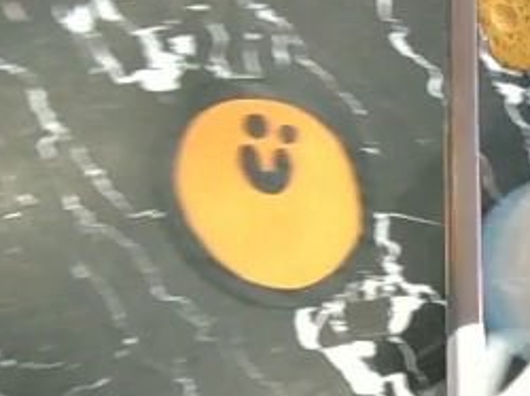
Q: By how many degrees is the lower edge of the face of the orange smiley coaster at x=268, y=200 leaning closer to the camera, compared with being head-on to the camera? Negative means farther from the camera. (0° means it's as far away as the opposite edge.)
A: 5
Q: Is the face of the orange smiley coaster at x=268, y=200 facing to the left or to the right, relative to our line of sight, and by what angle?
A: 13 degrees to the right
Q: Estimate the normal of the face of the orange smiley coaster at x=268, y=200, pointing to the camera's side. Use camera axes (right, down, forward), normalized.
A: (0.22, -0.08, -0.97)
